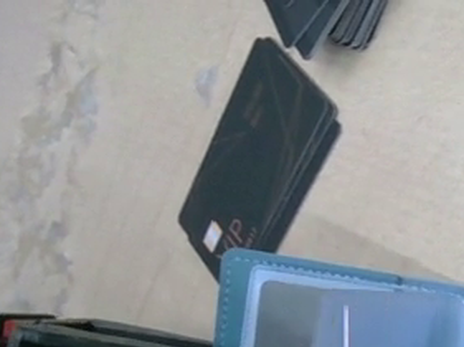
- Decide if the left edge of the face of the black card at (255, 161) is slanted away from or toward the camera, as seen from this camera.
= away
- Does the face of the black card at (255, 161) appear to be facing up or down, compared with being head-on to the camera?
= up
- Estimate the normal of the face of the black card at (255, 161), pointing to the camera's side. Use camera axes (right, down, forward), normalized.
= [-0.80, -0.16, -0.58]
